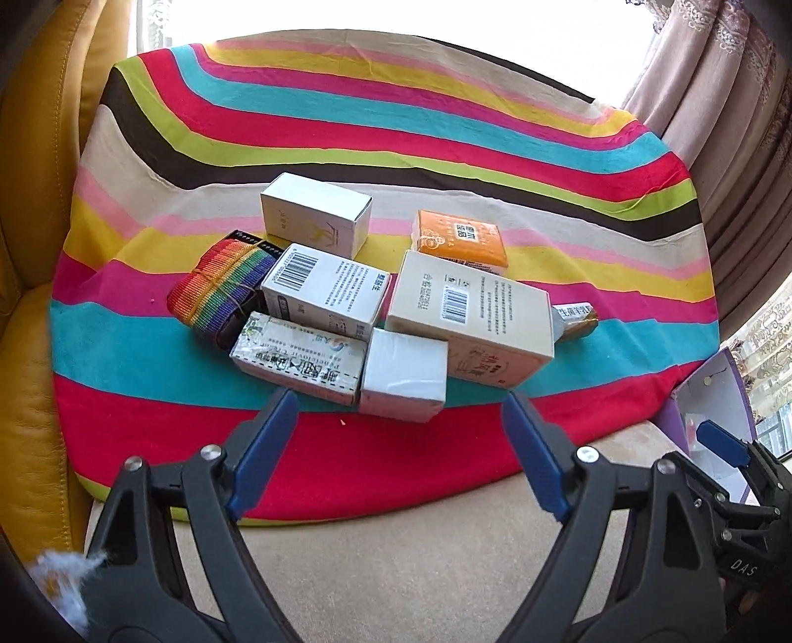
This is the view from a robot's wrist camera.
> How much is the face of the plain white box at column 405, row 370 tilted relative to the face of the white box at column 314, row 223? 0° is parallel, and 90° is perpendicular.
88 deg
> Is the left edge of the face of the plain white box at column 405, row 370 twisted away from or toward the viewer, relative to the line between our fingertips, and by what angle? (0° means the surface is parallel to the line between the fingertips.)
toward by 8 deg
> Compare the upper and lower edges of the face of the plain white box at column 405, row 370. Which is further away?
upper
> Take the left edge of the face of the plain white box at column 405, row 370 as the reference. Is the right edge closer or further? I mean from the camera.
further
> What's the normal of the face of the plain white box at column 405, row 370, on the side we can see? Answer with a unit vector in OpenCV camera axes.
[0.14, -0.52, -0.84]
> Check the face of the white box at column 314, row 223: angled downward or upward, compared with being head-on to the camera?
down
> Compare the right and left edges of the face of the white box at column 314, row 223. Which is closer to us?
right
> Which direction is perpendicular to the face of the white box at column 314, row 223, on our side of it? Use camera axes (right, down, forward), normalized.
[-0.30, 0.76, -0.57]
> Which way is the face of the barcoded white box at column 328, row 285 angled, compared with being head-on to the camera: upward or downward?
up
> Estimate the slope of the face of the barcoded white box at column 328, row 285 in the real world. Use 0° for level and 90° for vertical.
2 deg
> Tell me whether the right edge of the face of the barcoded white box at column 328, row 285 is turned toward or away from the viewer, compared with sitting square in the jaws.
away
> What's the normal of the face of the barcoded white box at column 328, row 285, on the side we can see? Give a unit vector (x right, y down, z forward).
[0.17, -0.53, -0.83]
